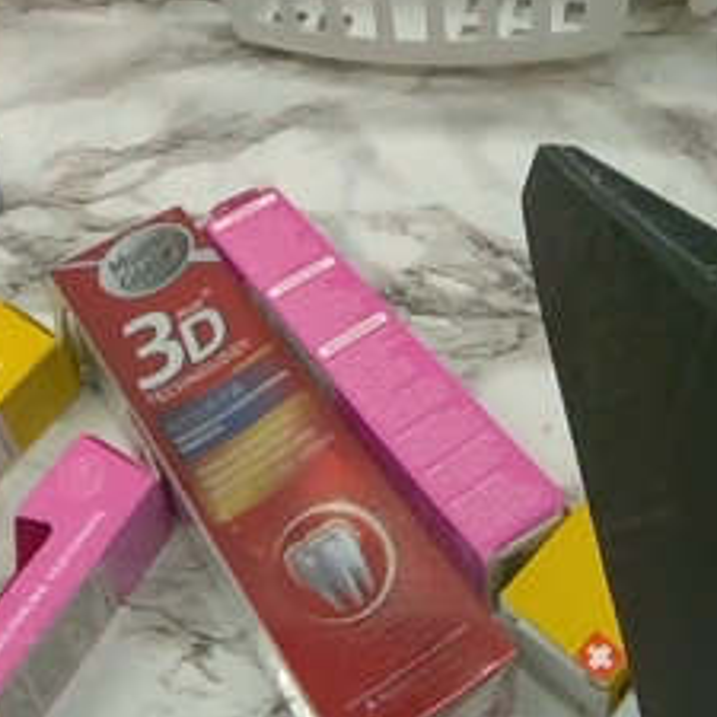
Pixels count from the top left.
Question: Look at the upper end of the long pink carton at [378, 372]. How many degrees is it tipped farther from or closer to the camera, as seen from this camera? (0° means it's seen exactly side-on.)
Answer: farther from the camera by 29 deg

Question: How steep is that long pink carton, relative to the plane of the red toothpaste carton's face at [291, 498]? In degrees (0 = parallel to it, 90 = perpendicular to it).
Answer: 2 deg

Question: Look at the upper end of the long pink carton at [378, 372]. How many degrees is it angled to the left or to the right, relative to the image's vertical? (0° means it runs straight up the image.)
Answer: to the left by 39 deg

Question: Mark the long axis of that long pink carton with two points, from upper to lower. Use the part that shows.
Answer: [235, 193] and [534, 569]

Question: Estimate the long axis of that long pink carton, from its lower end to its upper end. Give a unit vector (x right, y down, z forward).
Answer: x=-0.55, y=-0.68, z=0.48

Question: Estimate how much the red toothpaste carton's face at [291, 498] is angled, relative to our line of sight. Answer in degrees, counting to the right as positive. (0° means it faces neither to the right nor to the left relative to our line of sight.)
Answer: -7

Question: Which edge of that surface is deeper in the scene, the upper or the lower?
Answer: the upper edge

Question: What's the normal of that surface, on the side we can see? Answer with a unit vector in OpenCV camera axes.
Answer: x=-0.06, y=-0.57, z=-0.82

